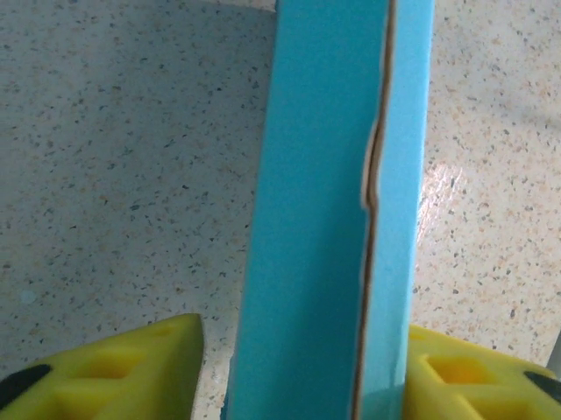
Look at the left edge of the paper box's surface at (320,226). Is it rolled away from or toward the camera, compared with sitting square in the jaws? Away
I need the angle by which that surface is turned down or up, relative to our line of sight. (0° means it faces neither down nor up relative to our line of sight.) Up by 4°
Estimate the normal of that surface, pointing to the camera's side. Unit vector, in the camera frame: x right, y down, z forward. [-0.17, -0.11, -0.98]
